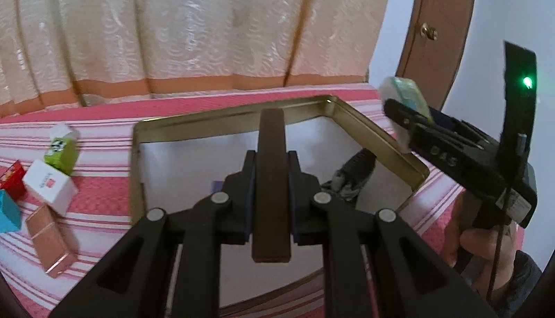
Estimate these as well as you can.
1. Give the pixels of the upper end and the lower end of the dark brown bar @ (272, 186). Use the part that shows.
(273, 108) and (270, 262)
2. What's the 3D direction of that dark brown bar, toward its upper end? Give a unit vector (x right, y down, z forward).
x=0.00, y=-0.82, z=0.57
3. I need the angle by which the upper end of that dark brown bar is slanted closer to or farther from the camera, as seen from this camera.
32° farther
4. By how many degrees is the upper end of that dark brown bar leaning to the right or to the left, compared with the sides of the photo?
1° right
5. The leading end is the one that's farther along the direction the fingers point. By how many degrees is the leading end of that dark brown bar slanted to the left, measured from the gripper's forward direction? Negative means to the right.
-2
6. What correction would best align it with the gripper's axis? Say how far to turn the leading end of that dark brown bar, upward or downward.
Turn it 25° down
